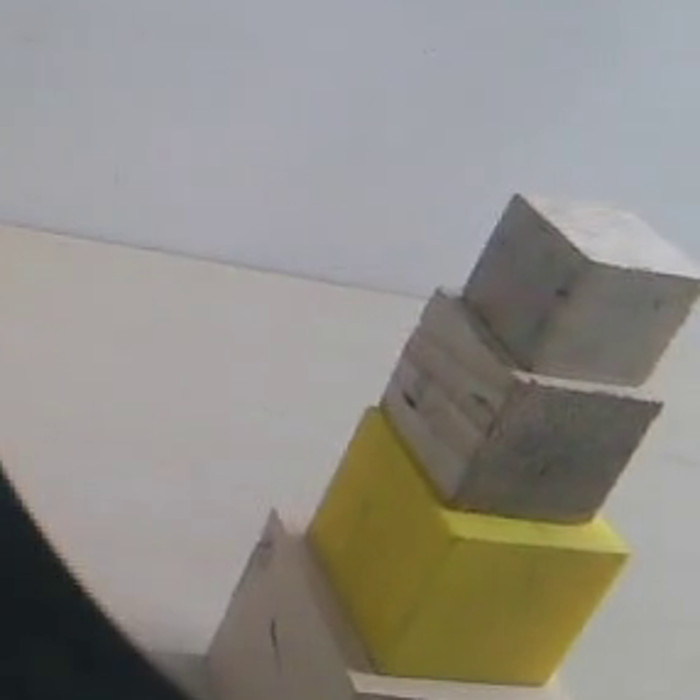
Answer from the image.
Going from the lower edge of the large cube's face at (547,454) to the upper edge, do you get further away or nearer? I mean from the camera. nearer
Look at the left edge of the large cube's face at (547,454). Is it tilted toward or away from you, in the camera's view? toward me
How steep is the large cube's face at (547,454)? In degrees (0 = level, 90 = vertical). 89 degrees
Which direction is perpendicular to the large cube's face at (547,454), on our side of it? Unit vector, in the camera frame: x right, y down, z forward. x=0.32, y=0.56, z=-0.76
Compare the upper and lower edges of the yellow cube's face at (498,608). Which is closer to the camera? the upper edge
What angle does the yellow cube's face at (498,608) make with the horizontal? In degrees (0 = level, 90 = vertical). 90 degrees
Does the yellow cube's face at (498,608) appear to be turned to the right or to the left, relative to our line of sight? to the right
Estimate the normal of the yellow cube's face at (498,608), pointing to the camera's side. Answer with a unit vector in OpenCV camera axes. x=0.35, y=0.58, z=-0.74
